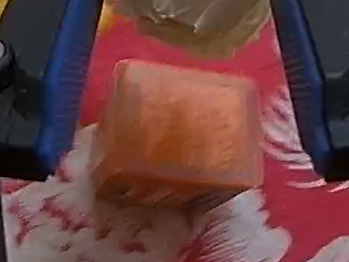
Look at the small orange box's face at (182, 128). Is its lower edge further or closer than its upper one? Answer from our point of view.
closer
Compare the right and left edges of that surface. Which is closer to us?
the left edge
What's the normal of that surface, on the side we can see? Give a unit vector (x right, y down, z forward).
[0.28, -0.30, -0.91]
